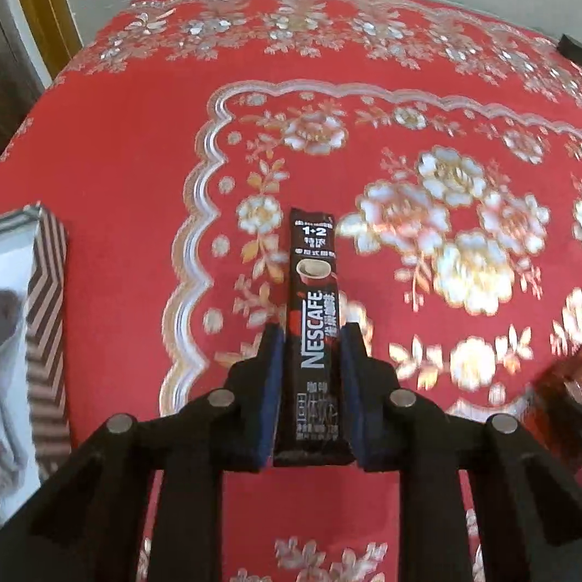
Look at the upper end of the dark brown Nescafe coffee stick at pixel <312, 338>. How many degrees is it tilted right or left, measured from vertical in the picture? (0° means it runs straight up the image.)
Right by 1°.
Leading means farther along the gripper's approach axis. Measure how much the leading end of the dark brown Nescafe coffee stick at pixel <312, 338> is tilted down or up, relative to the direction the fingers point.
Up by 35°.
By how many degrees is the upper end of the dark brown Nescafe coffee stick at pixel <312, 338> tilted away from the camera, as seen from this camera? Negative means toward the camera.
28
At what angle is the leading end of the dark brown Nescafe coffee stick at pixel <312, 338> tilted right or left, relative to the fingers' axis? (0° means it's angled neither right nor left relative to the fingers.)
Right by 1°.
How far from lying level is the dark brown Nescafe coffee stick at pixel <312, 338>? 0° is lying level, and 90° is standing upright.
12°.
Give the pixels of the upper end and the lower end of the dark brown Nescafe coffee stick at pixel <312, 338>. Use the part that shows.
<313, 208> and <311, 467>
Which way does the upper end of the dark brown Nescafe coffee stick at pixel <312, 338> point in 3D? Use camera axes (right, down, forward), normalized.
(0.05, -0.85, 0.53)
